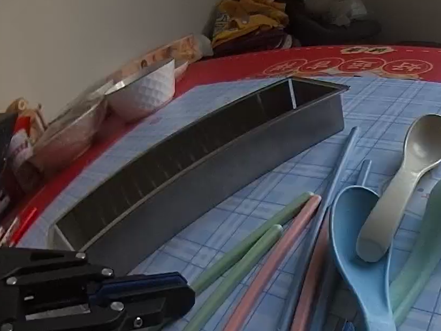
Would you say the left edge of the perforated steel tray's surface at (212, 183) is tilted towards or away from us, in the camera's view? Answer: towards us
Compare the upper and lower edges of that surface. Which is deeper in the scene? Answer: the lower edge
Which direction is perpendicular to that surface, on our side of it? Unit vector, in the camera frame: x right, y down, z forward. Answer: [0.45, 0.38, -0.81]
